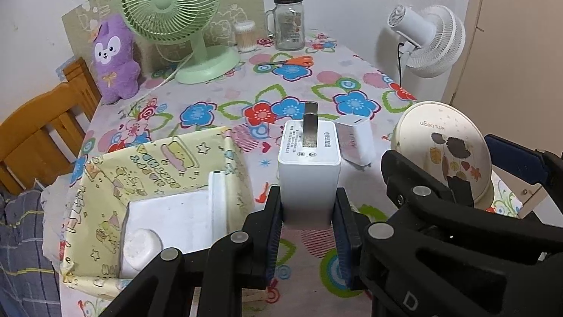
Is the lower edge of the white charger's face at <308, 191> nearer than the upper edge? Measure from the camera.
no

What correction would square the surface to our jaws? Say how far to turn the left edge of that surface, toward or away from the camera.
turn it toward the camera by 4°

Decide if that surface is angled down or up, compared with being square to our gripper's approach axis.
down

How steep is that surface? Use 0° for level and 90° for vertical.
80°

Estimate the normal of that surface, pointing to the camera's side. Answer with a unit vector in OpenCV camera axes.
(-0.14, 0.65, -0.75)

